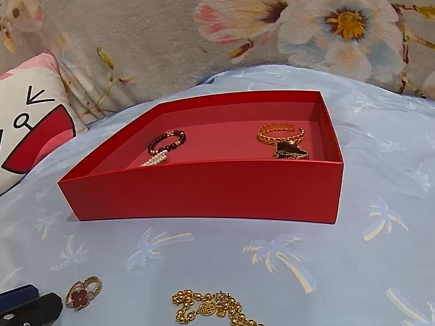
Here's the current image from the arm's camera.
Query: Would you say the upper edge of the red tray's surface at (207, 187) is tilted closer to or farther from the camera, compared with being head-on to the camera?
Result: closer to the camera
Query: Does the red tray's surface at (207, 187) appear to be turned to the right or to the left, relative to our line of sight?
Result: to the left
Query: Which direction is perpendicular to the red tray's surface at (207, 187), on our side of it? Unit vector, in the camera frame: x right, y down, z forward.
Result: (-0.25, 0.45, -0.85)
